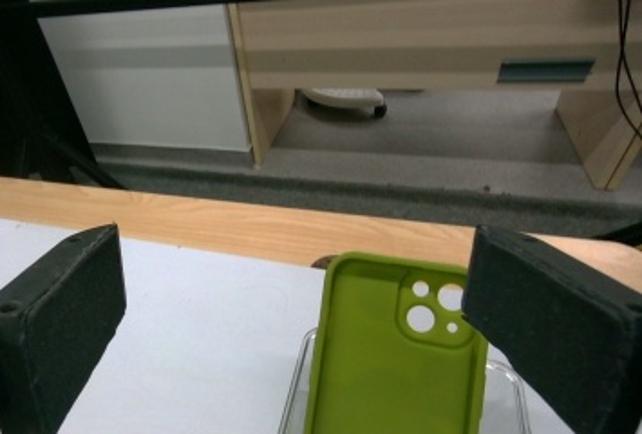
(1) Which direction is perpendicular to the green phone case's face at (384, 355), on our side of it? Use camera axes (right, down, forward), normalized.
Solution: x=-0.07, y=-0.18, z=-0.98
